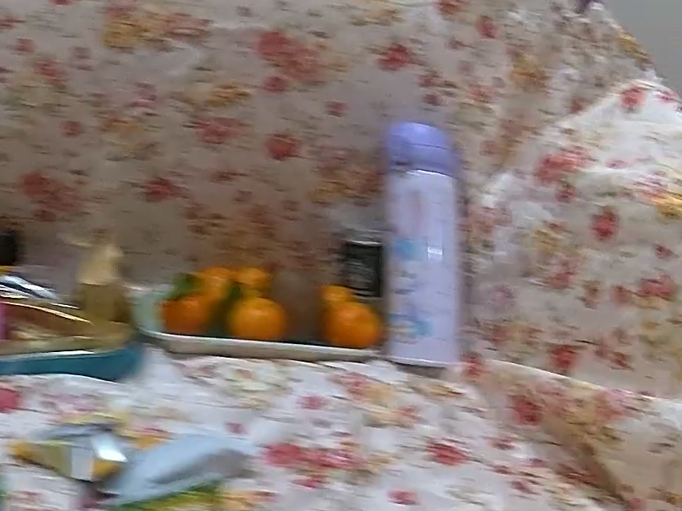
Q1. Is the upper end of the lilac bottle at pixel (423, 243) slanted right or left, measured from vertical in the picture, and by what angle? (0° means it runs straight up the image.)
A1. 2 degrees left.

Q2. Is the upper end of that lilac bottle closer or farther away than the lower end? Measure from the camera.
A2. Farther away.

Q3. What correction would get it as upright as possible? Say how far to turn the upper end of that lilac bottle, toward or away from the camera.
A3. Turn it 19 degrees toward the camera.

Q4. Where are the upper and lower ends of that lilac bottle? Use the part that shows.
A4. (414, 122) and (421, 366)

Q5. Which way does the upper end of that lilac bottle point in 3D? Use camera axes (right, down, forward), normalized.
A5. x=0.02, y=-0.99, z=0.12

